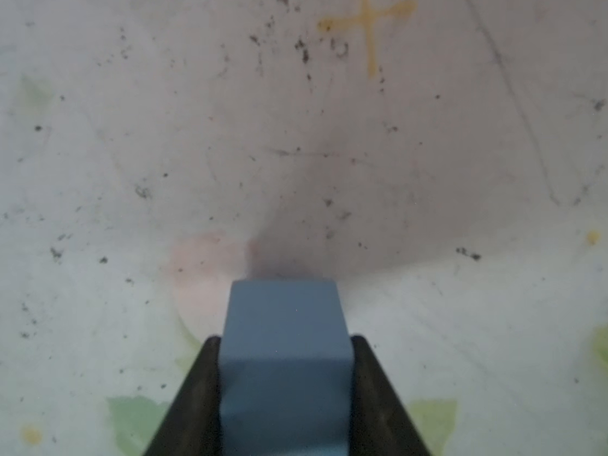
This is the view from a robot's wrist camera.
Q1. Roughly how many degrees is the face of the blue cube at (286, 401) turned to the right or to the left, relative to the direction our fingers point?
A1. 3° right

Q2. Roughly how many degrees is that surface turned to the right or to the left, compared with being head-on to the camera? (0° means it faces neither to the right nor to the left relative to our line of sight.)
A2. 5° right

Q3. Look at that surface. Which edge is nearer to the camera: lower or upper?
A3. upper

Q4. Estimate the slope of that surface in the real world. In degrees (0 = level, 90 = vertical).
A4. 8°

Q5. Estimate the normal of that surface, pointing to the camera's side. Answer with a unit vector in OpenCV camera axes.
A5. x=0.11, y=0.32, z=-0.94

